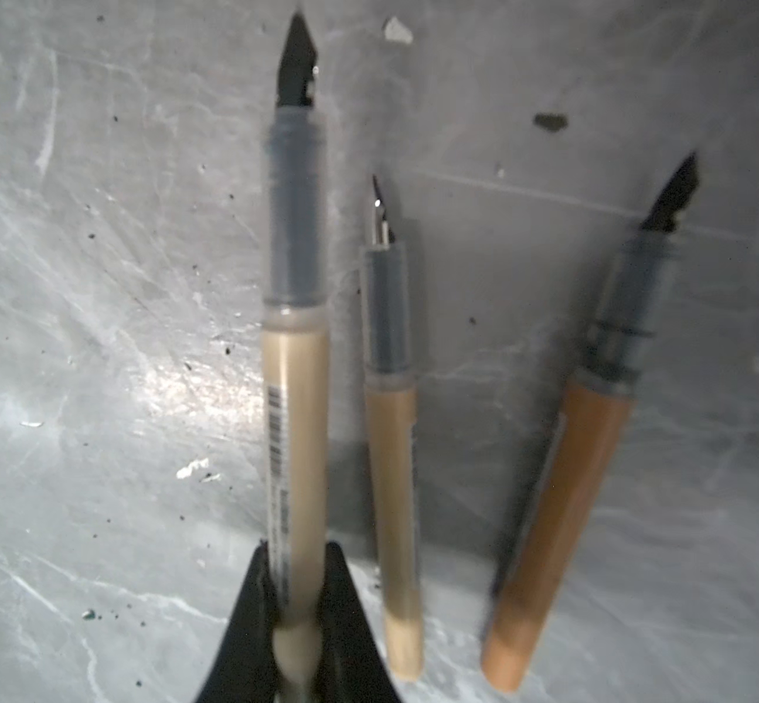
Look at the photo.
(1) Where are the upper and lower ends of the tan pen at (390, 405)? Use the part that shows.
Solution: (378, 177) and (405, 680)
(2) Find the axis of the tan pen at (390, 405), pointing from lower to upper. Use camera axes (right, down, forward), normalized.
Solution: (-0.05, -0.98, -0.21)
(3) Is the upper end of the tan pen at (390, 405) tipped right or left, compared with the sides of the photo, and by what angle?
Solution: 3° left.
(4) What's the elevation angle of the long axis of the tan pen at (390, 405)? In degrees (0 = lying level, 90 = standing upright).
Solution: 3°.
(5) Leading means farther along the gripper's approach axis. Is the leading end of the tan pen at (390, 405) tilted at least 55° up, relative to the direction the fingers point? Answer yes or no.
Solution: Yes.
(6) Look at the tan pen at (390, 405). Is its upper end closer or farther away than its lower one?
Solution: Closer.
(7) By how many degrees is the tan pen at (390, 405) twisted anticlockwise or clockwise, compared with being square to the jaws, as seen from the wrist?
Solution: 5° anticlockwise.
